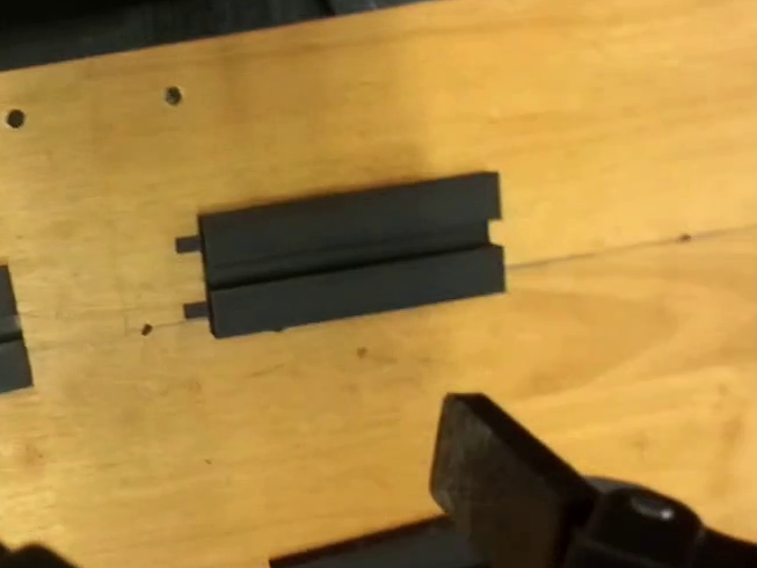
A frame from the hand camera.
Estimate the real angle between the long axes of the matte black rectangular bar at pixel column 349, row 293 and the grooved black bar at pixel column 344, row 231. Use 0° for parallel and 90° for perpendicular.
1 degree.
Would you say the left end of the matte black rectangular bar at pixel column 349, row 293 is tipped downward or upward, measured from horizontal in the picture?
Downward.
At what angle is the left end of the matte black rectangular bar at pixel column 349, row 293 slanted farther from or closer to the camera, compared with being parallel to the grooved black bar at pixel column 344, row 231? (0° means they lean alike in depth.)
Closer to the camera by 1 degree.
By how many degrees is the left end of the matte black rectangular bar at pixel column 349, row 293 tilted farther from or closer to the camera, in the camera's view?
Closer to the camera by 19 degrees.
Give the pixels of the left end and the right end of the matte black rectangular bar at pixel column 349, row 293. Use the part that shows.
column 209, row 317 and column 505, row 267
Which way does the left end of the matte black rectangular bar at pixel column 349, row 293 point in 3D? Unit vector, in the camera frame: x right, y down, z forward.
[-0.93, 0.17, -0.34]
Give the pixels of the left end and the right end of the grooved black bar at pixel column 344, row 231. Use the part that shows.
column 202, row 257 and column 502, row 203
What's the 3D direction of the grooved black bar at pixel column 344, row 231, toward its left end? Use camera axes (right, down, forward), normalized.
[-0.93, 0.17, -0.33]
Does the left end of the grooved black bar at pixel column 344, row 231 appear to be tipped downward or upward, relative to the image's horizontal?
Downward.
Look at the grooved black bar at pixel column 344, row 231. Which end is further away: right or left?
The right end.
